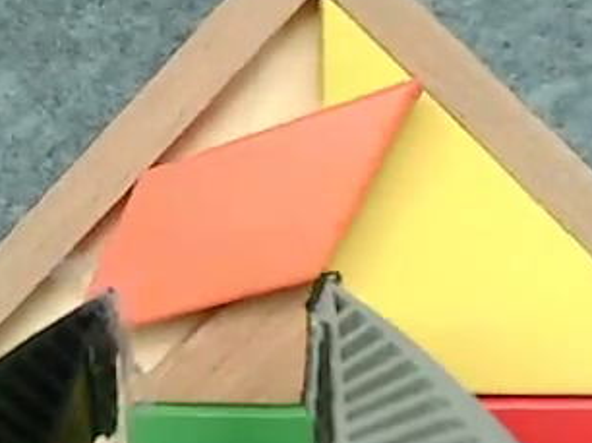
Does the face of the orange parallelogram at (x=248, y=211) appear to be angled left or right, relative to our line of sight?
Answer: Left
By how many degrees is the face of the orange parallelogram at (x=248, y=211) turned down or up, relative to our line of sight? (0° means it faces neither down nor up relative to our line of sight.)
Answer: 6° down
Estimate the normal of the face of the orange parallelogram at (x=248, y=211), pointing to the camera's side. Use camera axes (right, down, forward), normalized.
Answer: [-0.26, 0.12, -0.96]
